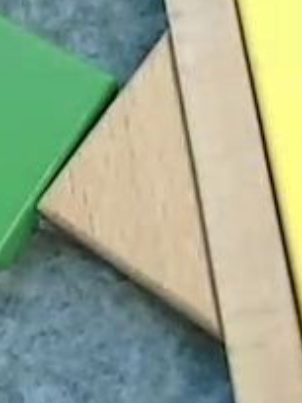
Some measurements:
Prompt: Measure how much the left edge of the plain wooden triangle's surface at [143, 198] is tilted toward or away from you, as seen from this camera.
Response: 4 degrees away.

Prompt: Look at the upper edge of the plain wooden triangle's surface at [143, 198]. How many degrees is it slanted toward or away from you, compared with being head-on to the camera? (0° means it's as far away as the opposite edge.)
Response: 14 degrees away.

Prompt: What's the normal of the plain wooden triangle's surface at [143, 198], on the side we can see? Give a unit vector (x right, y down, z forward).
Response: [-0.06, -0.24, -0.97]

